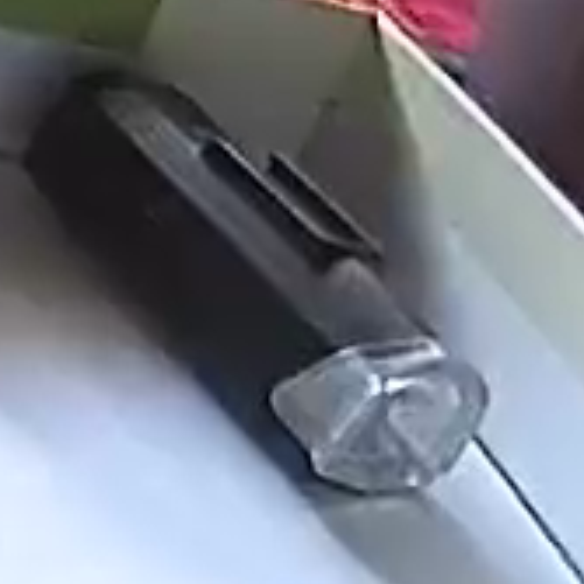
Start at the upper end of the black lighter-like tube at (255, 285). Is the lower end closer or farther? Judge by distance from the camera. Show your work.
Ends: lower (435, 488); upper (68, 88)
Axis, upper to lower (right, down, forward): [0.59, 0.64, -0.50]
Result: closer
